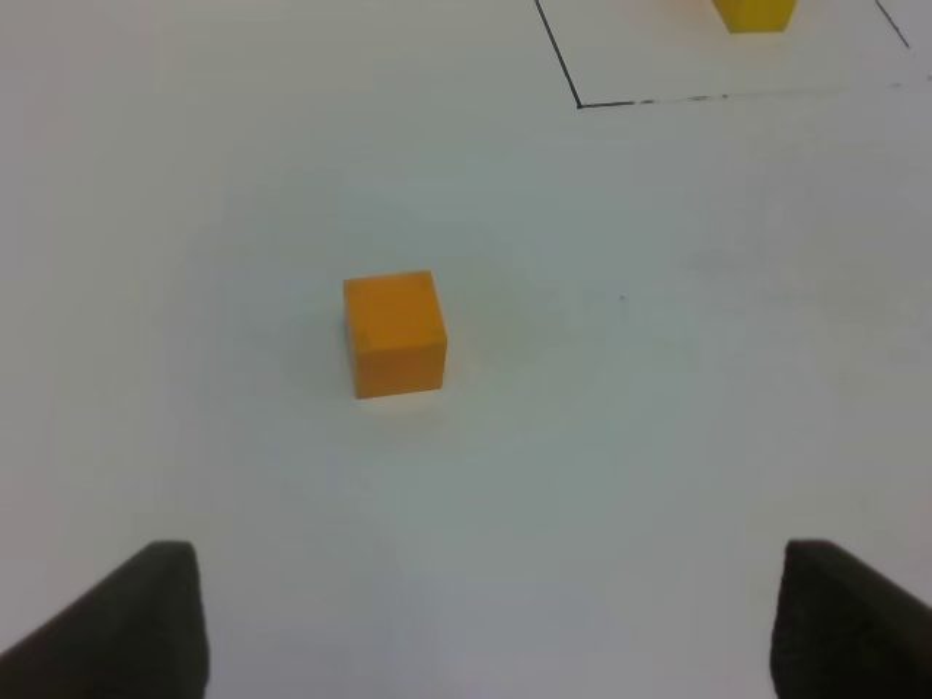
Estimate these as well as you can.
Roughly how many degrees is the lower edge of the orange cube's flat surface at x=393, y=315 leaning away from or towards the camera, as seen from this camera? towards by 35 degrees
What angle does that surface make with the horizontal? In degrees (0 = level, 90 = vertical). 4 degrees
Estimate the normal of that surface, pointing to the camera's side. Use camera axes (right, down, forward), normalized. [0.08, -0.55, -0.83]
